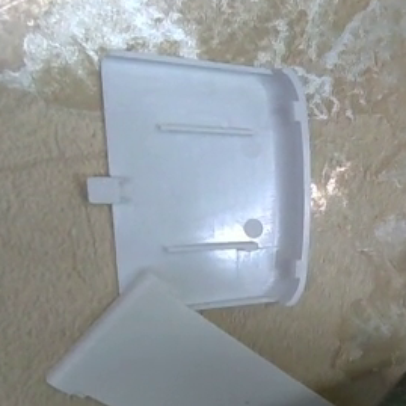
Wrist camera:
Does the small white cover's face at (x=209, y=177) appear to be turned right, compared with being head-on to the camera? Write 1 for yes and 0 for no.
1

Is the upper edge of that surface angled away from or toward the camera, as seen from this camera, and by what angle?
Toward the camera by 2 deg.

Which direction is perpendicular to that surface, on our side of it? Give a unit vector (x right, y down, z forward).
(0.20, 0.08, -0.98)

